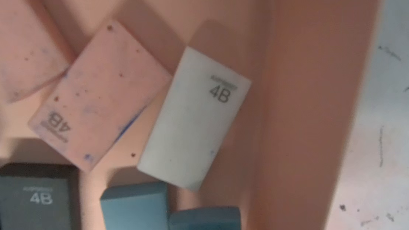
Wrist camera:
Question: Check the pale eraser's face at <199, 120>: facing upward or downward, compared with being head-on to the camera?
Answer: Down.

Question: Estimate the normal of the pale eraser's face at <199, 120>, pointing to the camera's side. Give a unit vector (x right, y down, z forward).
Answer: (0.09, 0.31, -0.95)

